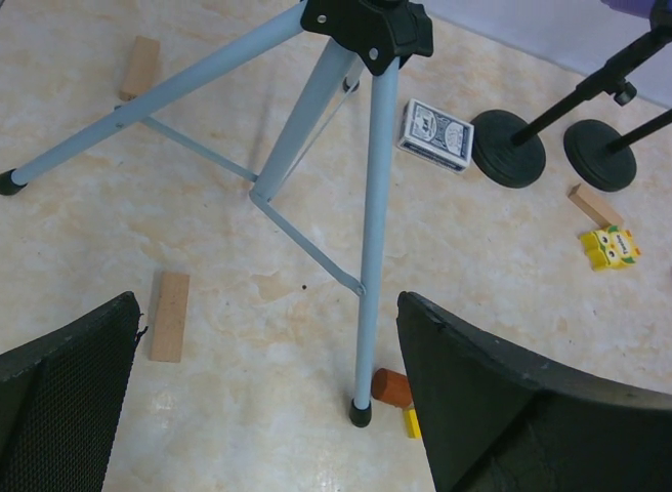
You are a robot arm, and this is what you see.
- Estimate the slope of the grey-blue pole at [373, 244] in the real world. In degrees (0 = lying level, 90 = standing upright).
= 50°
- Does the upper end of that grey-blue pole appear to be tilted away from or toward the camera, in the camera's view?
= toward
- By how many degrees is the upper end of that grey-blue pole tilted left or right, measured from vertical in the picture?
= 4° right
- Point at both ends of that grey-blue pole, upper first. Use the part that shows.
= [386, 60] and [360, 425]
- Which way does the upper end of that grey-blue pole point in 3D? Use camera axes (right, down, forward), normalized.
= x=0.01, y=-0.83, z=-0.56
